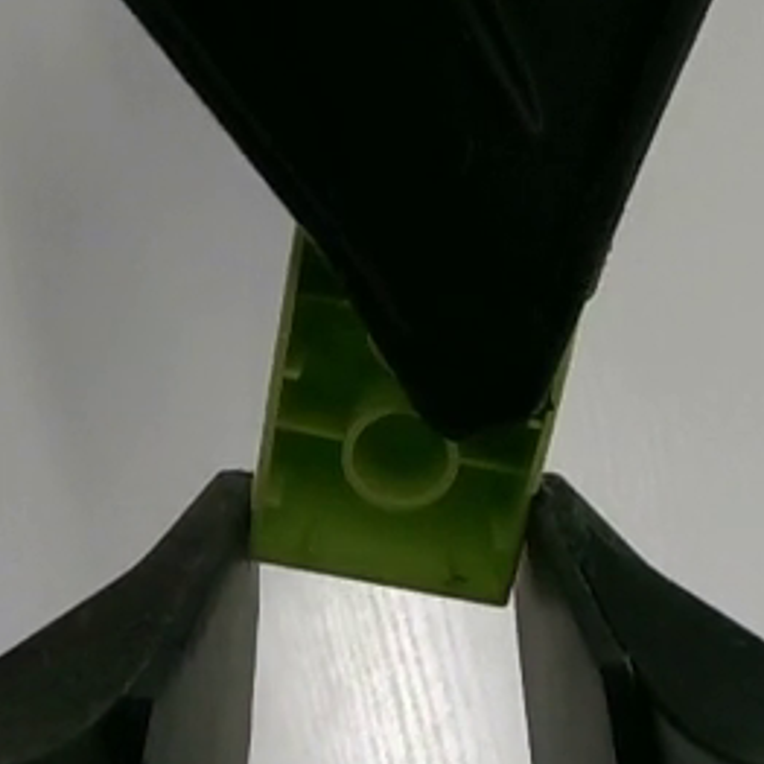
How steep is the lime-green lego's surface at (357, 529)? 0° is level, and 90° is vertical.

22 degrees

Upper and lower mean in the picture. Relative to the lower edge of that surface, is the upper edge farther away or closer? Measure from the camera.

closer

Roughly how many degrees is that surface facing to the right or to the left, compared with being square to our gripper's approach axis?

right by 7 degrees

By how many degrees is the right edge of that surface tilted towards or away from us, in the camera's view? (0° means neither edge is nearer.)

away by 5 degrees

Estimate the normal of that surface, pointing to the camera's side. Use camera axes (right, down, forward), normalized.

x=0.09, y=0.39, z=-0.92

